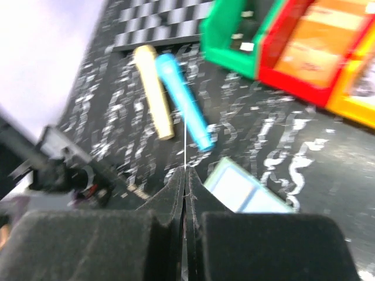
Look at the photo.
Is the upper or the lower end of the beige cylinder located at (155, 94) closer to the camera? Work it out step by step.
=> Ends: lower (168, 139); upper (141, 46)
Axis, upper to lower (right, down, forward): x=0.29, y=0.92, z=-0.25
Result: lower
